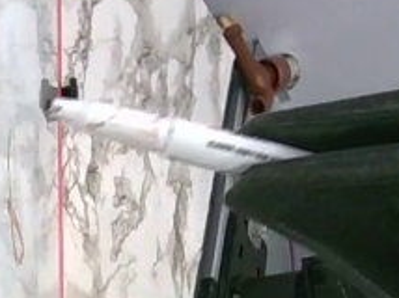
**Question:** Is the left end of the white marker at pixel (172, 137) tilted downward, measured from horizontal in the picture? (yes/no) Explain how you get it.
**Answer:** Ends: left (46, 108); right (303, 167)
Result: no

